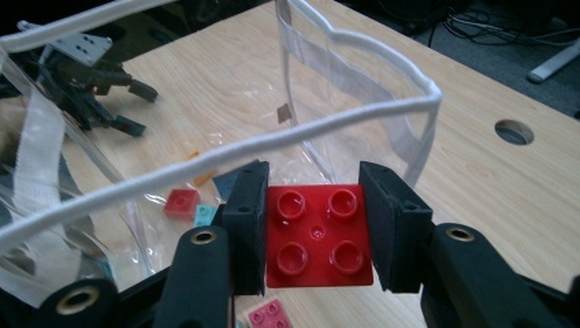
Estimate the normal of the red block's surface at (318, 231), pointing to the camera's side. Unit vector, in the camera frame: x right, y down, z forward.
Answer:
[-0.05, -0.41, -0.91]
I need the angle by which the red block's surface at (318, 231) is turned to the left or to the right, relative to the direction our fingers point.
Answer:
left by 4°
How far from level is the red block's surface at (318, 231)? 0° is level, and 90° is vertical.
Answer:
13°
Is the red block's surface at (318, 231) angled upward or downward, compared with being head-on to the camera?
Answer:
up
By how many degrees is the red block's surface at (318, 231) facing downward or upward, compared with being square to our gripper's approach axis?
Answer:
up by 42°
